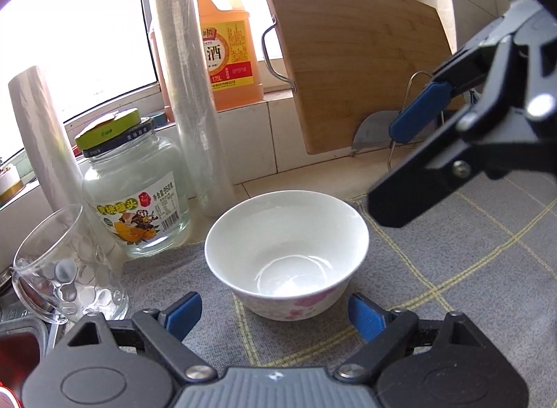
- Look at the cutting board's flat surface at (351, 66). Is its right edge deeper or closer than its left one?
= Deeper.
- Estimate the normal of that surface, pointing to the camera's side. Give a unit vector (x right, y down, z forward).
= (0.34, 0.15, -0.93)
